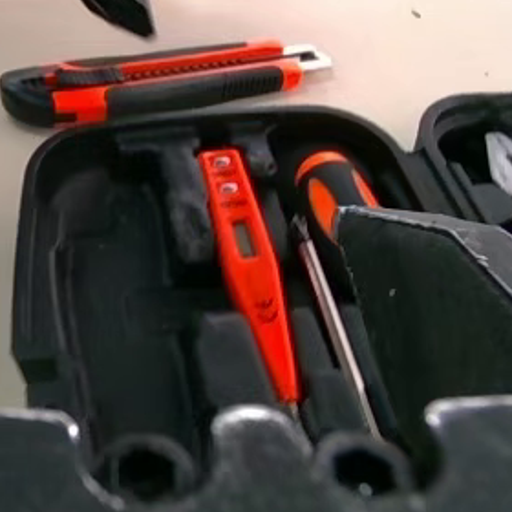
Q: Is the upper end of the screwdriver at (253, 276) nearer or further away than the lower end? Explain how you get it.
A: Ends: upper (214, 148); lower (294, 412)
Axis, lower to upper (right, down, forward): x=-0.23, y=-0.78, z=0.58
Result: Further away
